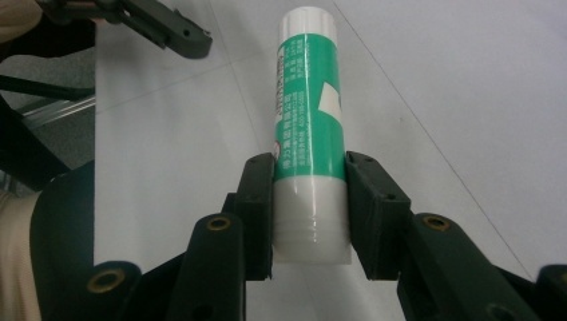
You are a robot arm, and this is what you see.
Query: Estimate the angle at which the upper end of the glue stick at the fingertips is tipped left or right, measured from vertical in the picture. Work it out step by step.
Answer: Ends: upper x=309, y=6; lower x=308, y=263
Result: 0 deg
